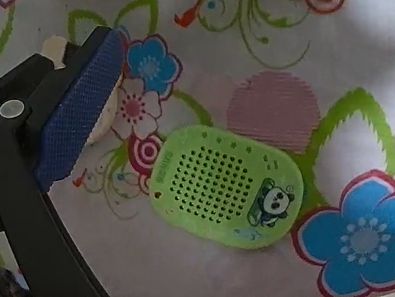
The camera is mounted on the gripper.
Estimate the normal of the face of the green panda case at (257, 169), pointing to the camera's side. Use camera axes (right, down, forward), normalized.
[-0.23, 0.05, -0.97]
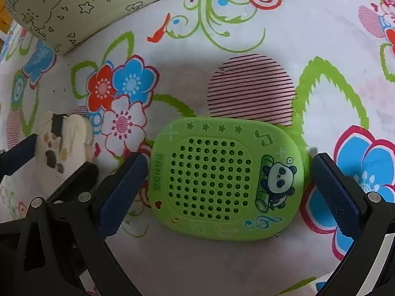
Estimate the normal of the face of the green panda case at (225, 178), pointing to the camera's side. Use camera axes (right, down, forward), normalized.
[-0.21, -0.08, -0.97]
